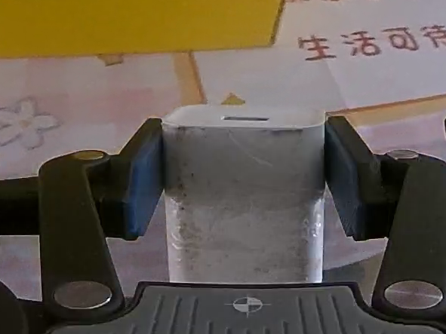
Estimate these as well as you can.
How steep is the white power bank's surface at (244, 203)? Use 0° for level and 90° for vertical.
59°
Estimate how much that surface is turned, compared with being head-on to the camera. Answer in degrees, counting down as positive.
27
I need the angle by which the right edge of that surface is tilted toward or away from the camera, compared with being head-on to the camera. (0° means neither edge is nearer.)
toward the camera by 2°
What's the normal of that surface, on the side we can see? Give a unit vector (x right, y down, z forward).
x=-0.07, y=0.40, z=-0.91
